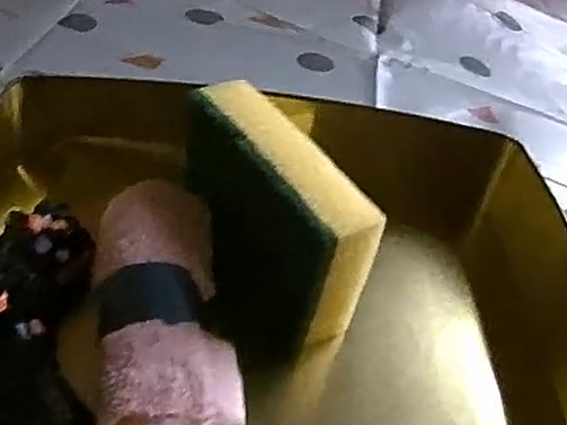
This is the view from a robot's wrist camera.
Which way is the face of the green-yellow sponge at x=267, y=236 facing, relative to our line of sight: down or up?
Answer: down
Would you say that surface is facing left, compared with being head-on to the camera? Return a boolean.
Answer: true
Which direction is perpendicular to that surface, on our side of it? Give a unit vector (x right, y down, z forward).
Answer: [-0.79, 0.25, -0.56]
